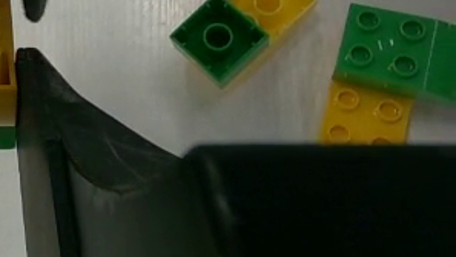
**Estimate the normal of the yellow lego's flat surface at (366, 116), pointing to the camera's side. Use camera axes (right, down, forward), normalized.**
[-0.01, -0.11, -0.99]

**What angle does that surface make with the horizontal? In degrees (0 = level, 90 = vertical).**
3 deg

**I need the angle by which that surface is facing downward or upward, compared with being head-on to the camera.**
Upward by 8 deg

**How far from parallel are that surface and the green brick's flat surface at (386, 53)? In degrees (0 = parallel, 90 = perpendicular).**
4 deg

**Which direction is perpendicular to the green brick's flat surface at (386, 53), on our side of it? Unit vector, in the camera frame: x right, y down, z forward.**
[0.05, -0.09, -0.99]

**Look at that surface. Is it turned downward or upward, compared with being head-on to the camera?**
Upward

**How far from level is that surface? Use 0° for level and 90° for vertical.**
6 deg

